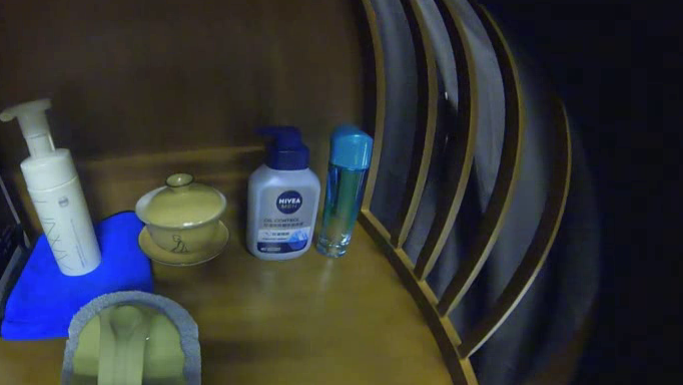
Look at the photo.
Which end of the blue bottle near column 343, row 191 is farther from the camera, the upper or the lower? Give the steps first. Ends: lower column 328, row 256; upper column 351, row 125
Axis, upper to lower (right, down, forward): (-0.17, 0.86, 0.49)
Result: the lower end
